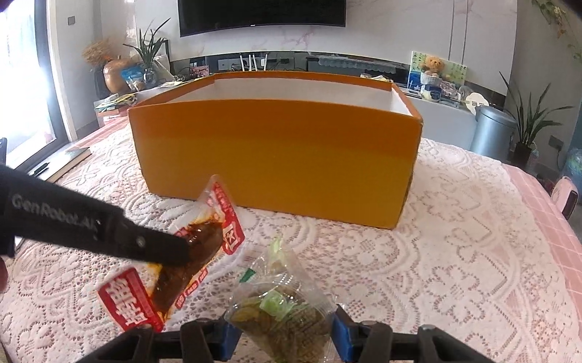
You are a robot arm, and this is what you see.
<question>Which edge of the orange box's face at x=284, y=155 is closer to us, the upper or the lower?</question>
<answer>upper</answer>
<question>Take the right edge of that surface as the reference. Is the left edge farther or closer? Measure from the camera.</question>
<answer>farther</answer>
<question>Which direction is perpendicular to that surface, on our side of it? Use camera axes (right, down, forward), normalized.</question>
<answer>[-0.24, 0.49, -0.84]</answer>
